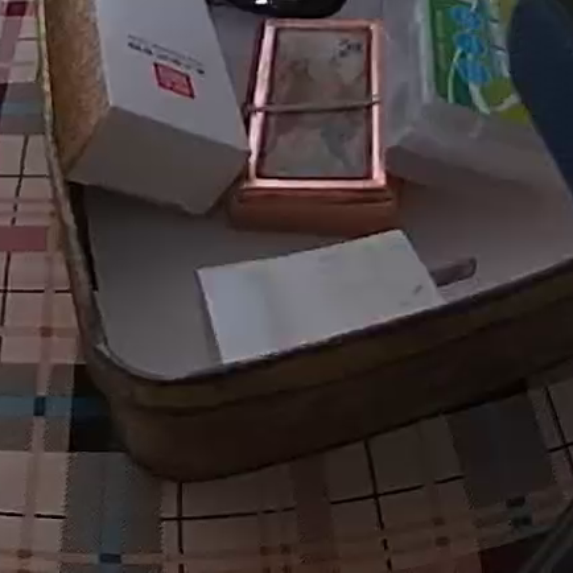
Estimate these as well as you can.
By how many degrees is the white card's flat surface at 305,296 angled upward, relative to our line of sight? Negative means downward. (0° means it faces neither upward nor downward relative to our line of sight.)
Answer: 43
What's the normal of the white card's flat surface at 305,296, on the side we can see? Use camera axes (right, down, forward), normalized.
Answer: (0.02, -0.70, -0.72)
